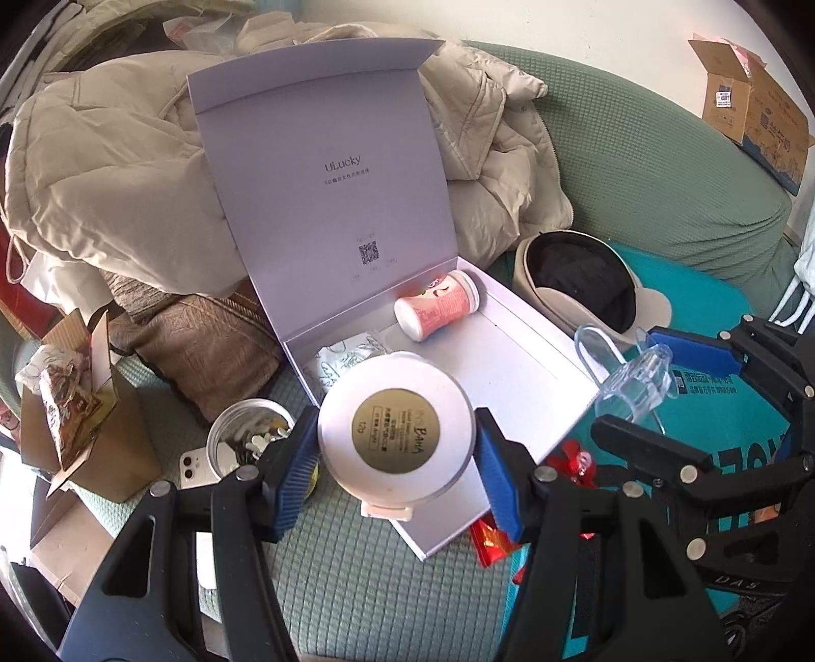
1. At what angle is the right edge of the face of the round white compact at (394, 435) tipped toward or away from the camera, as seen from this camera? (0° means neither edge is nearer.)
4 degrees toward the camera
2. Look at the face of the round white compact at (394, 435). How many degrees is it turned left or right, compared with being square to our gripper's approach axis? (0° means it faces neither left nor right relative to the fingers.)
5 degrees left
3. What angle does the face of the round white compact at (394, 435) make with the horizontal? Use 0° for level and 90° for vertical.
21 degrees
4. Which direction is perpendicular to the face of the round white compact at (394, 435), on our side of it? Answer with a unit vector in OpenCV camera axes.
(-0.03, -0.32, -0.95)
